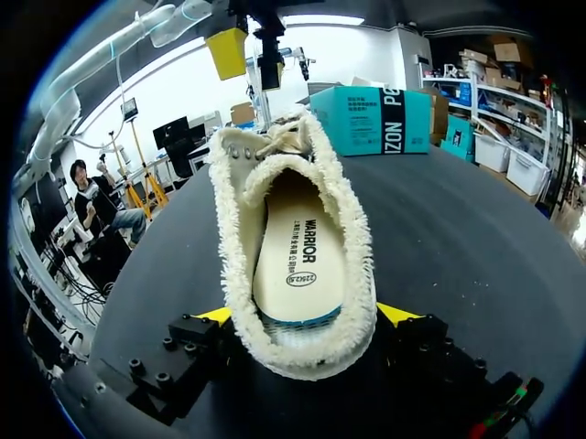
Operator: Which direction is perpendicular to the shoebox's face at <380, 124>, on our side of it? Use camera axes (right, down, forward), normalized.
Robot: [0.06, 0.55, -0.83]
